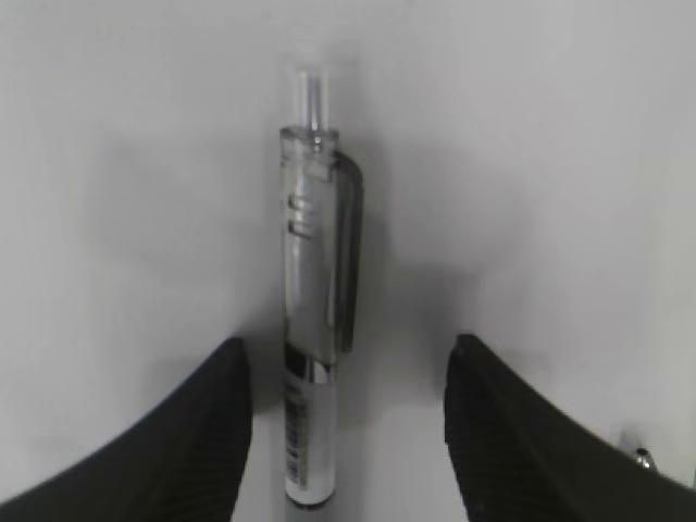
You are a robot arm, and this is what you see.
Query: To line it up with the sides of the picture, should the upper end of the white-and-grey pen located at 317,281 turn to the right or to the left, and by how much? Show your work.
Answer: Ends: upper 322,70; lower 311,508
Result: Turn it 1° to the left.
